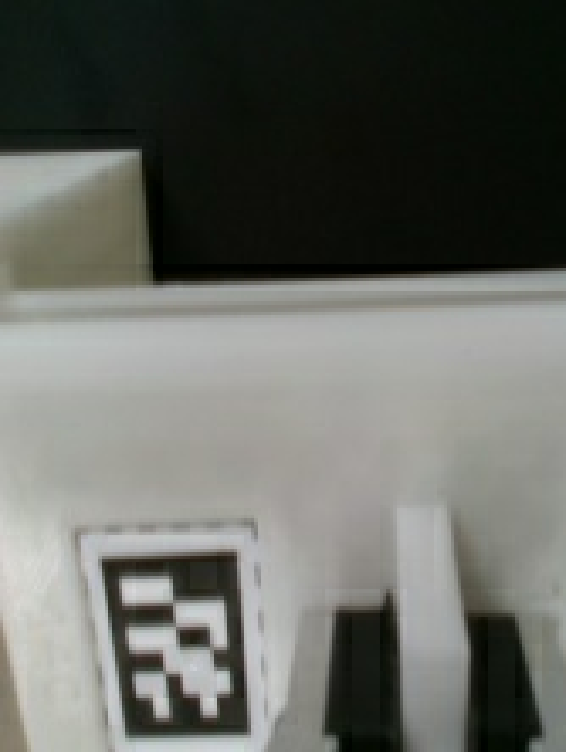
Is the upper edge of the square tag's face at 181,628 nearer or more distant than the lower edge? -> Nearer.
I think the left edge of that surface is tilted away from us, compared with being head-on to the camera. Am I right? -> Yes.
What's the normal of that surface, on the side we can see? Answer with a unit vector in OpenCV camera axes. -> (-0.17, 0.38, -0.91)
